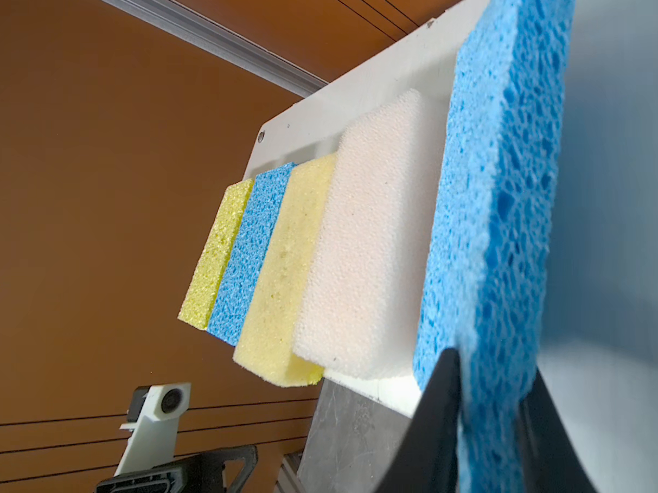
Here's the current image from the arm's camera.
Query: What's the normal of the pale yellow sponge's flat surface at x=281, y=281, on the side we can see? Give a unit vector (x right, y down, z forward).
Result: [-0.87, -0.22, -0.44]
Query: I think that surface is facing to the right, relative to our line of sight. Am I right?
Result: No.
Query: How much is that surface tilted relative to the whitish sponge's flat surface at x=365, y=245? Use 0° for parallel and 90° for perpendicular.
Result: 1 degree.
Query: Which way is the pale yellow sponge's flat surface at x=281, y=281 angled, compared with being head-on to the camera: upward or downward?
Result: Upward.
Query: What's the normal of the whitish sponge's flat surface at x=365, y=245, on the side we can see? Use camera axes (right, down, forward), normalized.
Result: [-0.87, -0.19, -0.45]
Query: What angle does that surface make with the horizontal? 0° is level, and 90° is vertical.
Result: 2 degrees.
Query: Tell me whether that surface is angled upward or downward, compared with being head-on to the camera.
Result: Upward.
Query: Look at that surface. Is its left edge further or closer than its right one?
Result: Further.
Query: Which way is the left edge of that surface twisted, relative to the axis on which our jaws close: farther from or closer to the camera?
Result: Farther from the camera.
